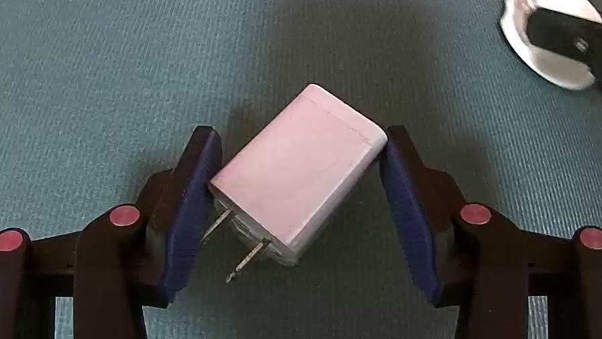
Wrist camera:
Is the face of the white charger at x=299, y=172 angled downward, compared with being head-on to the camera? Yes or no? no
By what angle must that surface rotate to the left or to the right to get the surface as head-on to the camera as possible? turn it 3° left
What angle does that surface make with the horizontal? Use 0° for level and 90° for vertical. 6°
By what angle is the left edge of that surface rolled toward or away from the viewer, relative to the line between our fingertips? 3° toward
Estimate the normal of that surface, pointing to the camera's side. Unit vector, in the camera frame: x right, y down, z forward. x=0.06, y=-0.34, z=-0.94
